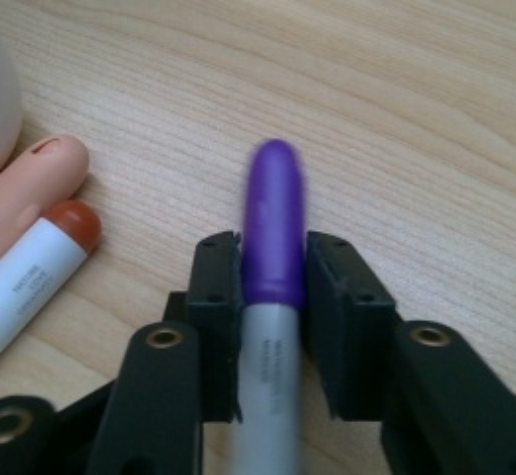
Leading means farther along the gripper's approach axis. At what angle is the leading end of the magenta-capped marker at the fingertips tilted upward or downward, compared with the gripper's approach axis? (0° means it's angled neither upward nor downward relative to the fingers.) 45 degrees up
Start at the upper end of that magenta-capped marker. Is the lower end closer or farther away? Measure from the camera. closer
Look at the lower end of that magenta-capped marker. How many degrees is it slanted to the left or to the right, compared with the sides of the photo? 2 degrees left
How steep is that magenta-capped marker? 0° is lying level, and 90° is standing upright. 4 degrees
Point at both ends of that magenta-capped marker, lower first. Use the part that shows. x=270, y=306 and x=277, y=141
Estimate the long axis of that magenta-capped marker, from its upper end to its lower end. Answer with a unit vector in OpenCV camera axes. [-0.05, 0.89, -0.46]
